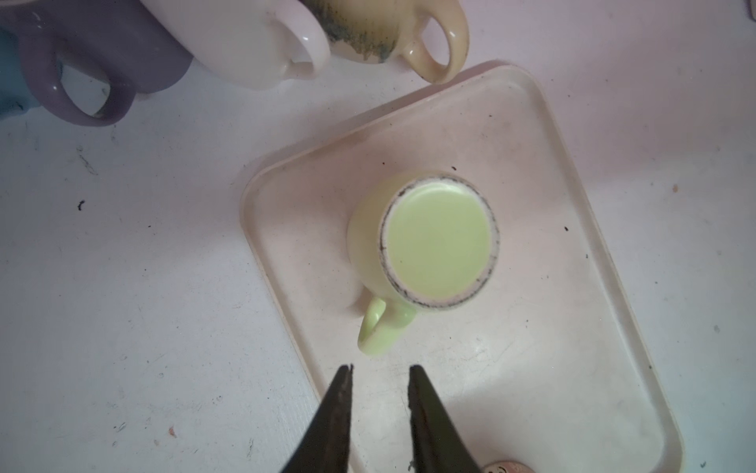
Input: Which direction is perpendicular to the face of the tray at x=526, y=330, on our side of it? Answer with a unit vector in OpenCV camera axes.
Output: x=0.11, y=0.00, z=-0.99
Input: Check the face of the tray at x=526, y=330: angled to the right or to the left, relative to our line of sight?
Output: to the right
